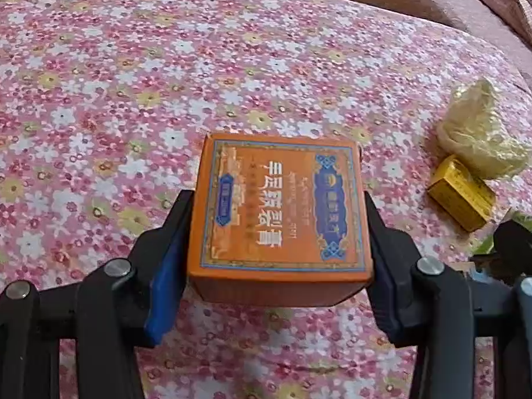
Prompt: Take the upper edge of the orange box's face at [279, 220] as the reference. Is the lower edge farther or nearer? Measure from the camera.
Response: nearer

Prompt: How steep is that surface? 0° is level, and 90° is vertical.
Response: 11 degrees

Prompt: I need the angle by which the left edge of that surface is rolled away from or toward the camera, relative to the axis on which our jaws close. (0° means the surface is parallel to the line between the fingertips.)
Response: 4 degrees toward the camera

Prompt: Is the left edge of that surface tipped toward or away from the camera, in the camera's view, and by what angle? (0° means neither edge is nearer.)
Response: 5 degrees toward the camera

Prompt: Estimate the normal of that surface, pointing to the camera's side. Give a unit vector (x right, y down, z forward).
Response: (0.05, -0.42, -0.90)

